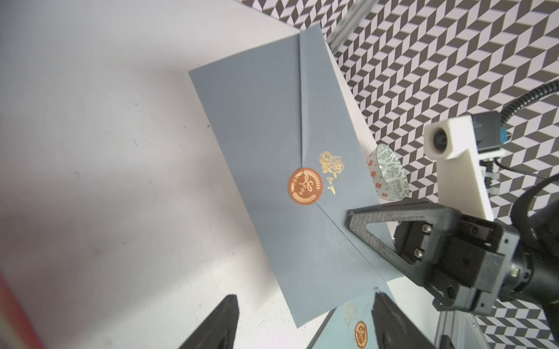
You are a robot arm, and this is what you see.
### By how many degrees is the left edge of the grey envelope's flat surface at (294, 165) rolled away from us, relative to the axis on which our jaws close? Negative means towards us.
-6

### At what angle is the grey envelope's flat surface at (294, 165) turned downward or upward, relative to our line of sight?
Upward by 3 degrees

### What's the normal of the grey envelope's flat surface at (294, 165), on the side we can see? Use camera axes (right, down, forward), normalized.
(0.02, -0.01, -1.00)

